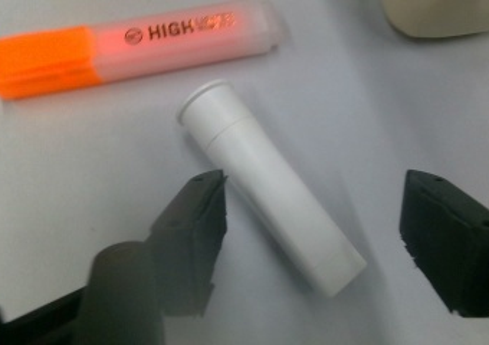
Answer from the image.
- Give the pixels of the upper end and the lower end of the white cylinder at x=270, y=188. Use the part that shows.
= x=195, y=91 and x=346, y=285
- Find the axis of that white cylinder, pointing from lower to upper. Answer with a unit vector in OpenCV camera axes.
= x=-0.60, y=-0.78, z=0.16
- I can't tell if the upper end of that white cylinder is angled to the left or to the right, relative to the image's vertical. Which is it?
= To the left.
